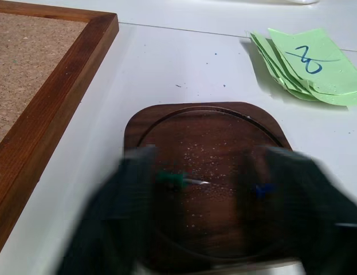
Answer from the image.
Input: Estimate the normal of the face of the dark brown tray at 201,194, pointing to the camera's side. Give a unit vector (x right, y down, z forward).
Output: x=0.15, y=-0.58, z=-0.80
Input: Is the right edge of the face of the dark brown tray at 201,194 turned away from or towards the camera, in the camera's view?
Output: Away
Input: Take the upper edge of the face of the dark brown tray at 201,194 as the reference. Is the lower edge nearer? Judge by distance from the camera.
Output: Yes
